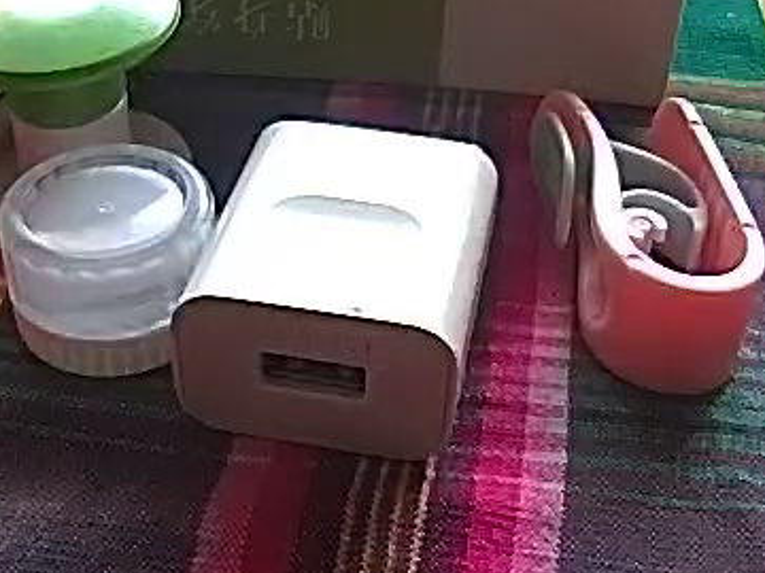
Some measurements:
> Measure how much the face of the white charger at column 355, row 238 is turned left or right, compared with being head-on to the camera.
4 deg right
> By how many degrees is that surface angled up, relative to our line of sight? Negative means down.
52
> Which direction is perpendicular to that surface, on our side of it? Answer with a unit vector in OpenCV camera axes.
[0.06, -0.77, -0.64]
